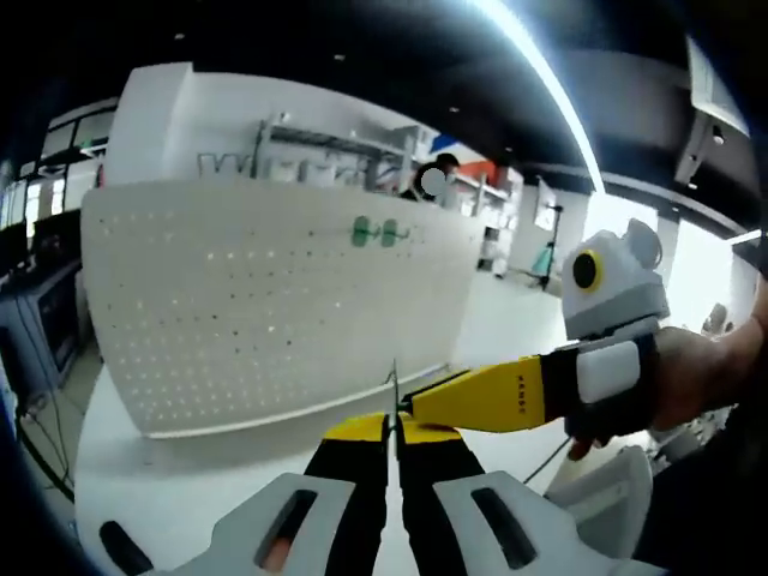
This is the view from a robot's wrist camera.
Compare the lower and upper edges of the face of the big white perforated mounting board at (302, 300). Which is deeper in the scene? Lower.
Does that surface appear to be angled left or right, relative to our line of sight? Right.
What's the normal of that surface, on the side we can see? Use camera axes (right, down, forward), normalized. x=0.59, y=0.32, z=-0.74
